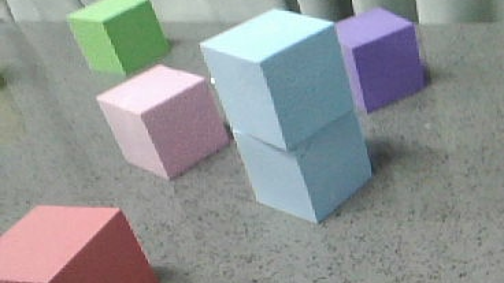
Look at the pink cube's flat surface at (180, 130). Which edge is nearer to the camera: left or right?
left
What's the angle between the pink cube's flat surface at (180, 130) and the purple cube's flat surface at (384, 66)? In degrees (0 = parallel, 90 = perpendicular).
20 degrees
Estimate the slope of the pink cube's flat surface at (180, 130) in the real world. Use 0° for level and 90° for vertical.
90 degrees
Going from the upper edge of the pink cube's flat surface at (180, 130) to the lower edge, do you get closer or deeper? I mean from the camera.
deeper
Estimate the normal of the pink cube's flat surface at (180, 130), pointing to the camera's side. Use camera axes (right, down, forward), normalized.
(0.63, 0.21, -0.75)
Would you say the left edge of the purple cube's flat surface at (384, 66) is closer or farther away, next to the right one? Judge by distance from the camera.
closer
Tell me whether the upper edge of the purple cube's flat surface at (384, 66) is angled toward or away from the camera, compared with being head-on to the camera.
toward
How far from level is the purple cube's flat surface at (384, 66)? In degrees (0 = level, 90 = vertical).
89 degrees
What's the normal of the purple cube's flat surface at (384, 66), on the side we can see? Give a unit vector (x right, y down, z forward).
(0.34, 0.36, -0.87)
